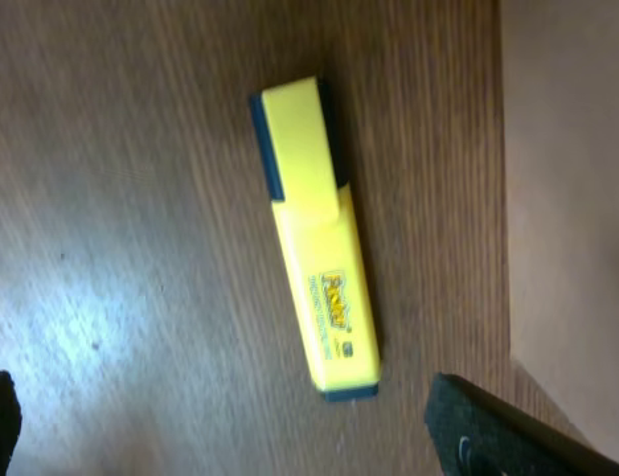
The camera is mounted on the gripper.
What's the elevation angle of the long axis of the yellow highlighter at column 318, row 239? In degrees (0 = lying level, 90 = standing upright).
2°.
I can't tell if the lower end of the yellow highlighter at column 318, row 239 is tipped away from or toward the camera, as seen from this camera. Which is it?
Away.
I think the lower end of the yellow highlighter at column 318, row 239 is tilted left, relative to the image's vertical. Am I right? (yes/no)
No.
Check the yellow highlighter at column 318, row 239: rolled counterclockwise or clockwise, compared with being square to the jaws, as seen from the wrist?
Counterclockwise.
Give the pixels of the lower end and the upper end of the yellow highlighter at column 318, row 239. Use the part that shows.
column 353, row 399 and column 283, row 85
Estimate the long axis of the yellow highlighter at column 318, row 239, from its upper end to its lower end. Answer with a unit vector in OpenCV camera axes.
x=0.20, y=0.89, z=0.41
